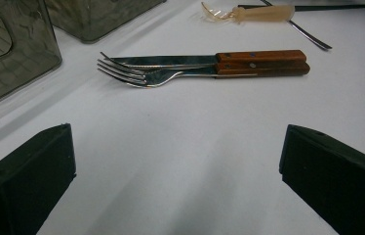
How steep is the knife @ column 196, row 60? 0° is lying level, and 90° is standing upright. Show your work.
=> Ends: right column 306, row 54; left column 103, row 66
Axis, left to right (right, down, forward): [0.97, -0.09, 0.23]
Up: [0.18, -0.60, -0.78]
Result: 3°.
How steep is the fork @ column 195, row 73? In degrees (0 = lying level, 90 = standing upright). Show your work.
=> Ends: right column 309, row 65; left column 99, row 80
Axis, left to right (right, down, forward): [0.96, -0.10, 0.25]
Up: [0.18, -0.60, -0.78]
Result: 2°.
